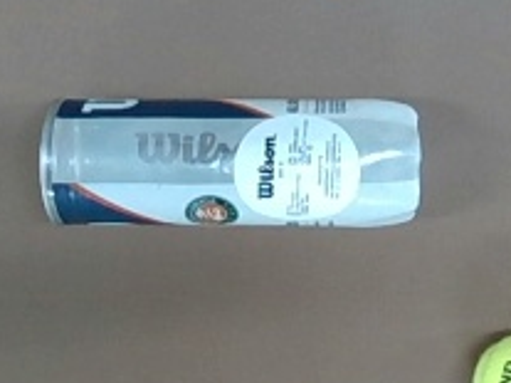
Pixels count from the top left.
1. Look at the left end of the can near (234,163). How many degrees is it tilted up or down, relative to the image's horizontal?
0°
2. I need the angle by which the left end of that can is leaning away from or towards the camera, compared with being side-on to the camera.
away from the camera by 5°
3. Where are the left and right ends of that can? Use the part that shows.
(40,163) and (421,163)
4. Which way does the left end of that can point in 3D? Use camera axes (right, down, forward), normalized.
(-1.00, 0.00, 0.07)
